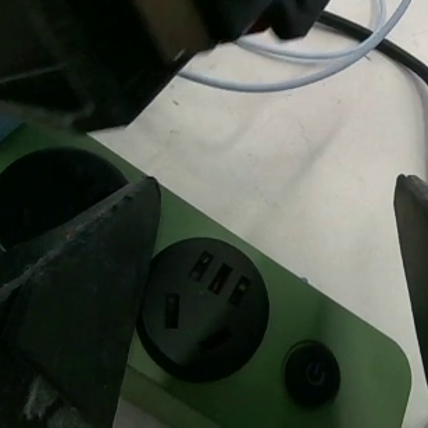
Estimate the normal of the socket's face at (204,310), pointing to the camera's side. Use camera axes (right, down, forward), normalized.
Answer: x=0.30, y=-0.38, z=-0.87
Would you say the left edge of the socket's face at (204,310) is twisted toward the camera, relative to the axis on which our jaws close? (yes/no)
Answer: Yes
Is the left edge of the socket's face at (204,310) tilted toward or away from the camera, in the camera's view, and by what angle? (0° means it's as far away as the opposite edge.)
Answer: 17 deg toward
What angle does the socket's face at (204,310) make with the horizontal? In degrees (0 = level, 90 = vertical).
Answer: 1 deg
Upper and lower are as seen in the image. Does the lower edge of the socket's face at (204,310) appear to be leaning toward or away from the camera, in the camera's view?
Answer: Toward
